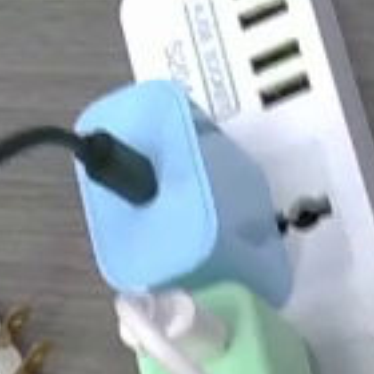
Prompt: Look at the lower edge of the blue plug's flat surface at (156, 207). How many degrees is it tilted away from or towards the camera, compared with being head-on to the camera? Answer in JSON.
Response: {"direction": "towards", "degrees": 22}

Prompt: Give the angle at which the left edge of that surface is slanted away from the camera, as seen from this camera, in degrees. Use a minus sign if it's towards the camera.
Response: 29

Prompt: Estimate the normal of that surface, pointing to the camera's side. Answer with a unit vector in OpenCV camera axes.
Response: (-0.44, -0.35, -0.83)

